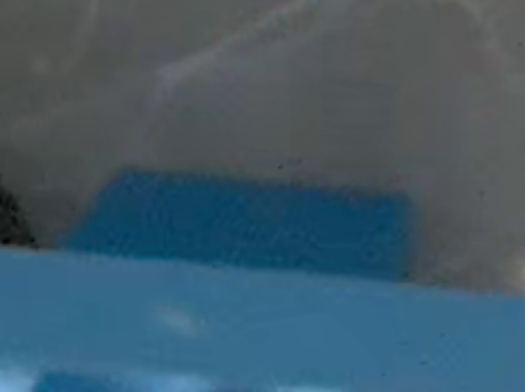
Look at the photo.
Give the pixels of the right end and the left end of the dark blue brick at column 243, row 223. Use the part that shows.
column 415, row 237 and column 70, row 209

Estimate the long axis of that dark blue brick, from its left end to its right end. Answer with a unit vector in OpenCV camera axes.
(0.98, 0.07, -0.18)

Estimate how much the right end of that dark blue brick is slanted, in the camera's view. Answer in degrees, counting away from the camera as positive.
-11

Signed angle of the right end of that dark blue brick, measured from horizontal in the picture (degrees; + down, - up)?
4

